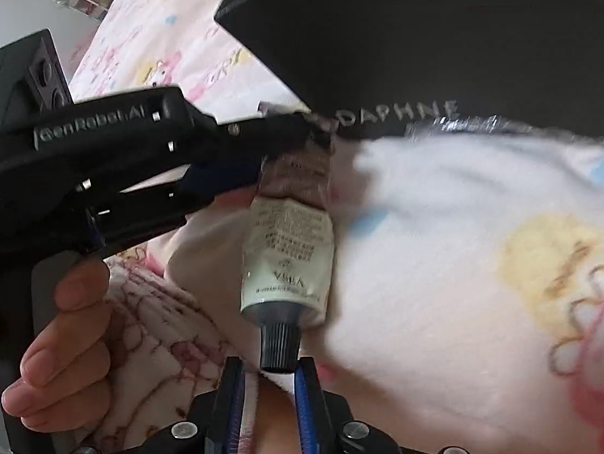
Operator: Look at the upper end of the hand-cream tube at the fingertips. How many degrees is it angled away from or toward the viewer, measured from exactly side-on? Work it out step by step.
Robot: Ends: upper <295, 139>; lower <280, 373>
Axis, lower to upper (right, down, forward): [0.04, -0.87, 0.49]
Result: away by 28 degrees
